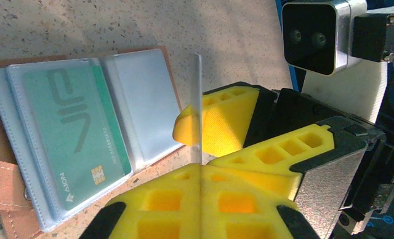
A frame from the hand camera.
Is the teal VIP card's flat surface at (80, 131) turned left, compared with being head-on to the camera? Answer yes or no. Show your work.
Normal (right, down, forward): x=0.81, y=-0.16, z=-0.57
Result: no

